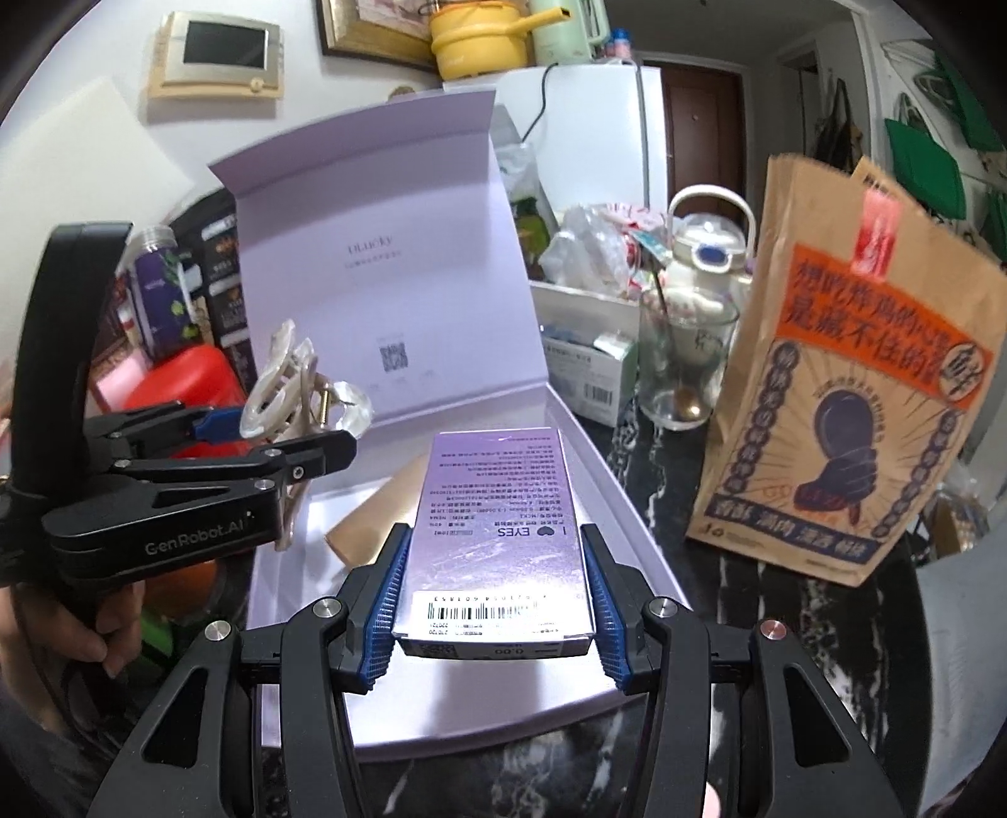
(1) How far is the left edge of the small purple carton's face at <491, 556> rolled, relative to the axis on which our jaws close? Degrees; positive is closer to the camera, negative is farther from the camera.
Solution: -3
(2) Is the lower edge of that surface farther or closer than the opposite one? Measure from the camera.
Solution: Closer
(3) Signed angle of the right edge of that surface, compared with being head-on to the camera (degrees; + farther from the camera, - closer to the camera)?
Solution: -4
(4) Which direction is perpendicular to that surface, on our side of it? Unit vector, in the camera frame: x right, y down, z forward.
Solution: x=-0.04, y=-0.86, z=-0.51
